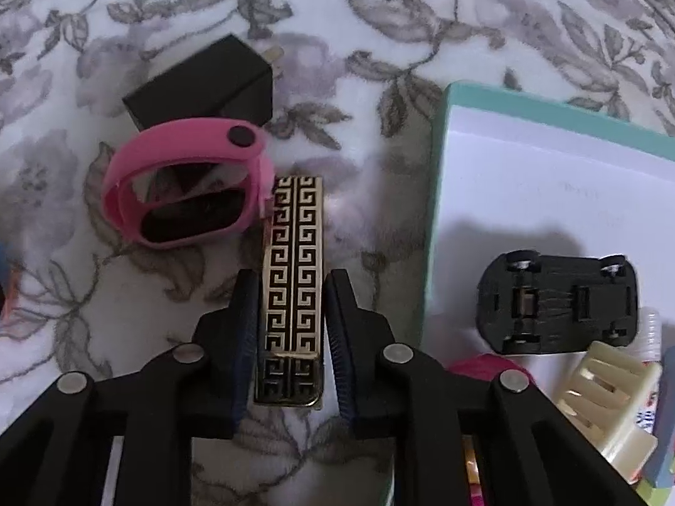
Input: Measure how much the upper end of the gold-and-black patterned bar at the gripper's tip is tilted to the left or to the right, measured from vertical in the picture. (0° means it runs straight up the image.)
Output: to the right by 3°
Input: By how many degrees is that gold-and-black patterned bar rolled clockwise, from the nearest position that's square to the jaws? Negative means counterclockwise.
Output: 4
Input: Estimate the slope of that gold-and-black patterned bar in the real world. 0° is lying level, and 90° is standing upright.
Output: 3°
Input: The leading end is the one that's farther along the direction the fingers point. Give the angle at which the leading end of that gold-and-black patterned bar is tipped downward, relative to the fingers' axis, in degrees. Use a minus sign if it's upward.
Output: -47
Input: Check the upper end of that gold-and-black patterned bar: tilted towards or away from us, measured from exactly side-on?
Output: away from us
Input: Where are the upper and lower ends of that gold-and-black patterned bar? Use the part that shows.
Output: <297, 175> and <287, 405>
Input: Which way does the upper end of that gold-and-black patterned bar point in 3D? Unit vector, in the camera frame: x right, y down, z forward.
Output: x=0.00, y=-0.96, z=0.29
